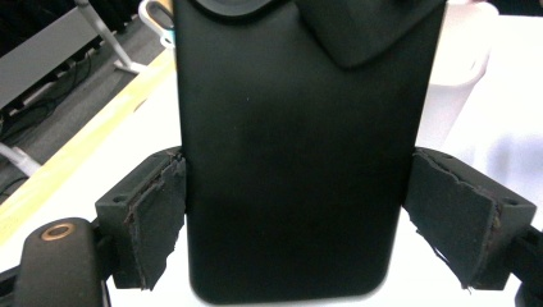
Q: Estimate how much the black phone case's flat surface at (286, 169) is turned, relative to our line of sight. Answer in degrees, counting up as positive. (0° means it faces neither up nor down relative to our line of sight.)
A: -19
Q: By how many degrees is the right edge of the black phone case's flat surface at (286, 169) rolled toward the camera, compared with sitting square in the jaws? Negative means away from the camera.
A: -2
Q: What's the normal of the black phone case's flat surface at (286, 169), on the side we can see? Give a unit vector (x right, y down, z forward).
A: [0.03, 0.27, -0.96]
